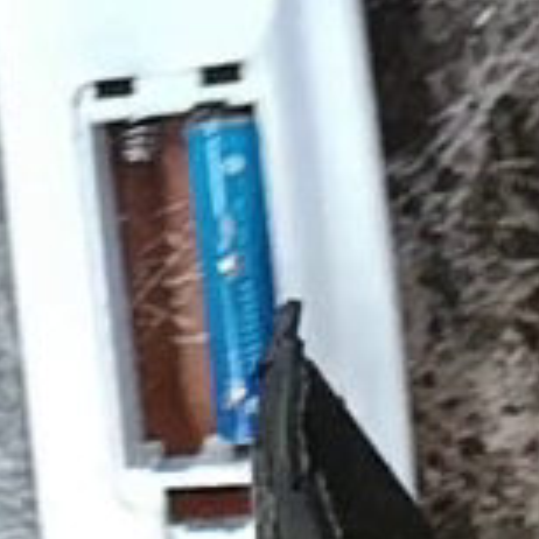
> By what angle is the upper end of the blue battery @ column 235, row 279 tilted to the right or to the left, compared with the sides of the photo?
3 degrees to the left
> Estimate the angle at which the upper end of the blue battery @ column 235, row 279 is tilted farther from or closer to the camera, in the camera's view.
10 degrees closer to the camera
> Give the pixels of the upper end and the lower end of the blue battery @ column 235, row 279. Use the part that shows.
column 227, row 116 and column 241, row 443
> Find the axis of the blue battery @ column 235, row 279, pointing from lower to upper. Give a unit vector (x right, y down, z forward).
(-0.05, -0.98, -0.17)
